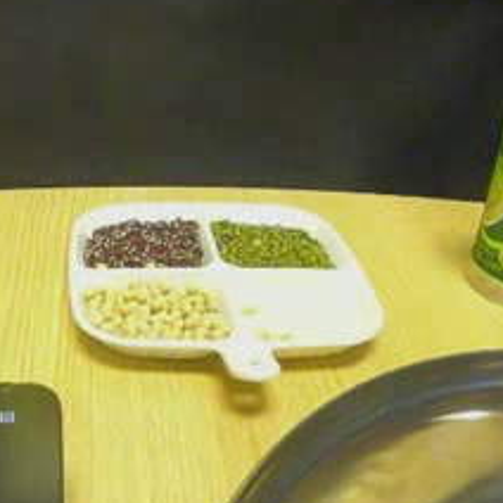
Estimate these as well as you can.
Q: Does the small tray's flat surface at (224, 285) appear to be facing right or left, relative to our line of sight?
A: right
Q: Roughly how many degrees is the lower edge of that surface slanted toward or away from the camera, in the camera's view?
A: toward by 59°
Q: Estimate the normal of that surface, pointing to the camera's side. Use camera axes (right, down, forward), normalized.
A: [0.15, -0.88, -0.46]
